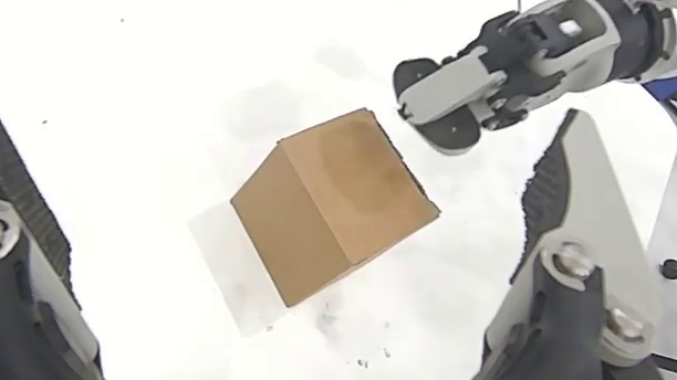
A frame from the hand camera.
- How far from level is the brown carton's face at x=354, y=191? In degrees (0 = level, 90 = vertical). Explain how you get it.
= Normal (right, down, forward): (0.45, -0.34, -0.82)
Up: (0.49, -0.44, -0.76)
Result: 7 degrees
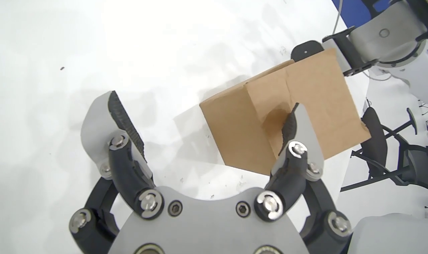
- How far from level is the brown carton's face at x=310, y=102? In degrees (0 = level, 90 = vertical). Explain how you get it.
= Normal (right, down, forward): (0.10, 0.19, -0.98)
Up: (0.50, -0.06, -0.86)
Result: 28 degrees
